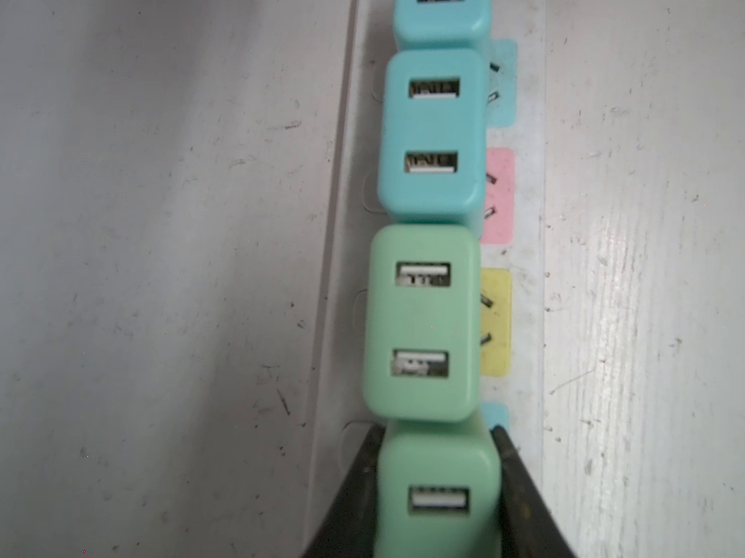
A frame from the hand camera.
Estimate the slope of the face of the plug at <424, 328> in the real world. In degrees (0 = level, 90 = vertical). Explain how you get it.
Normal (right, down, forward): x=-0.27, y=-0.09, z=-0.96
Up: x=-0.26, y=-0.06, z=-0.96
Result: 2°
